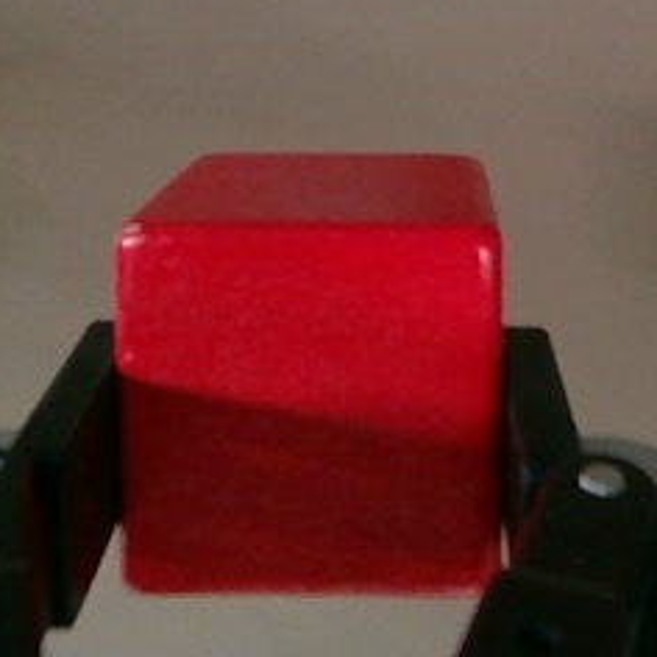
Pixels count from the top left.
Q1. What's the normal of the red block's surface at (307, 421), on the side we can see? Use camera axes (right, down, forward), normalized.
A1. (-0.10, 0.30, -0.95)

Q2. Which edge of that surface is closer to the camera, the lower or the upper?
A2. Upper

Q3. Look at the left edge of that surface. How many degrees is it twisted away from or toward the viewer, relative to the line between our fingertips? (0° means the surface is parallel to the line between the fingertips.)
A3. 2 degrees away

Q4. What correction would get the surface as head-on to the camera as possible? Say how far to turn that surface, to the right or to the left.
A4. Turn it 7 degrees right

